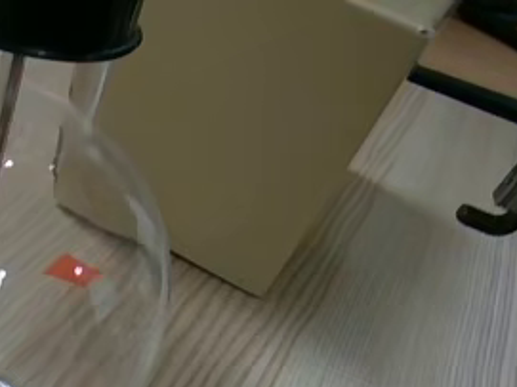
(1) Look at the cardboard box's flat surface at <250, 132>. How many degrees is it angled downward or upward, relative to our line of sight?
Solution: downward by 14°
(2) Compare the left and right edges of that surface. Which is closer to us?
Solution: the right edge
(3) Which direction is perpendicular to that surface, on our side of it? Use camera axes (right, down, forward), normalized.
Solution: x=-0.22, y=0.30, z=-0.93
